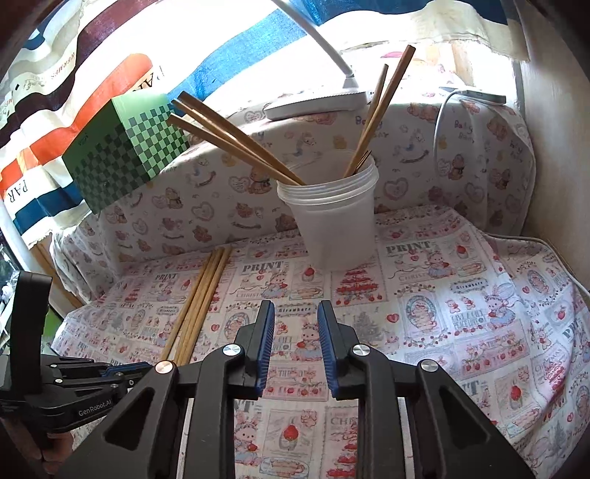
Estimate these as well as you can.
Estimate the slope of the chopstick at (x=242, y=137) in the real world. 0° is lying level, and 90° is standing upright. 58 degrees
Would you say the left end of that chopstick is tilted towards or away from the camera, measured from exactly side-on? Towards the camera
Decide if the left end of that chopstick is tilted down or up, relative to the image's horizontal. Up
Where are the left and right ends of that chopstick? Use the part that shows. (x=179, y=94) and (x=303, y=185)
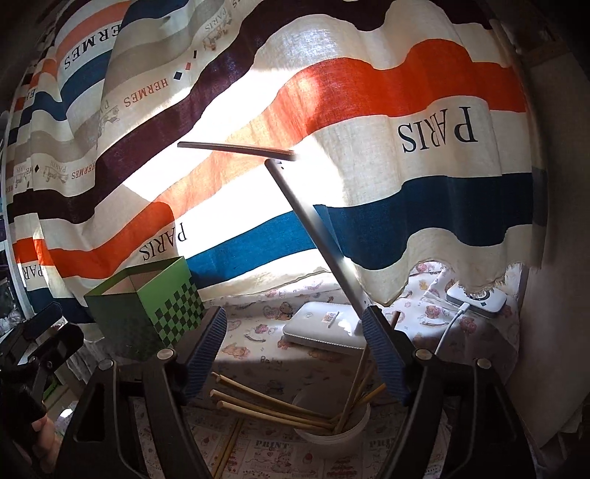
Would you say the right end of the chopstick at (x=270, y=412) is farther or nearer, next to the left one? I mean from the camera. Farther
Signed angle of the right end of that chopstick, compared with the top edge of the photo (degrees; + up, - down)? -16
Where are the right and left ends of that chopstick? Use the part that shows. (x=332, y=425) and (x=210, y=391)
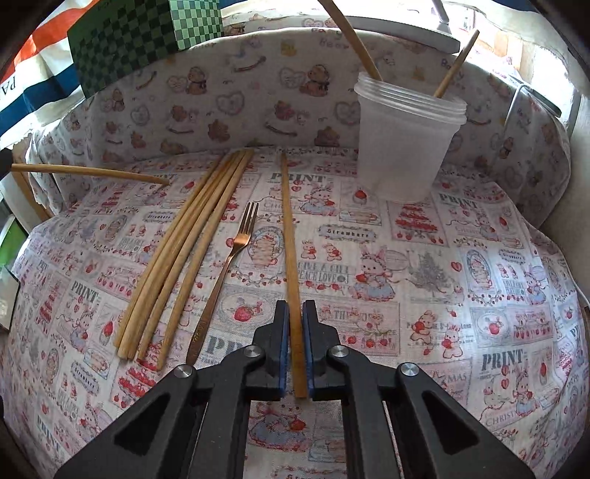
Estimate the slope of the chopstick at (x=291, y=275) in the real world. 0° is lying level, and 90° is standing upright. 3 degrees
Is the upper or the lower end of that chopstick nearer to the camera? The lower end
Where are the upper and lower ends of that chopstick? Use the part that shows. (x=283, y=152) and (x=301, y=398)
